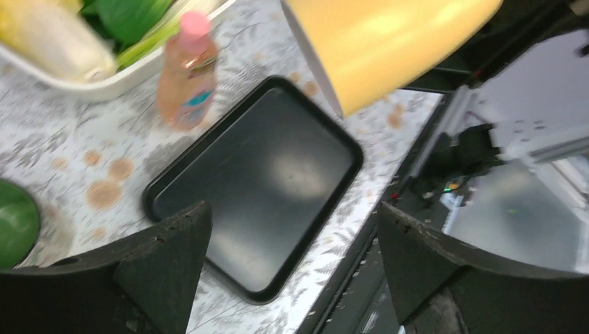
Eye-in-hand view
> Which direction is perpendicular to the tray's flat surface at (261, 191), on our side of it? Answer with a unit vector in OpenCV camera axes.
[0.37, -0.32, -0.87]
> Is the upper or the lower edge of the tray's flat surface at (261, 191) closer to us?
Lower
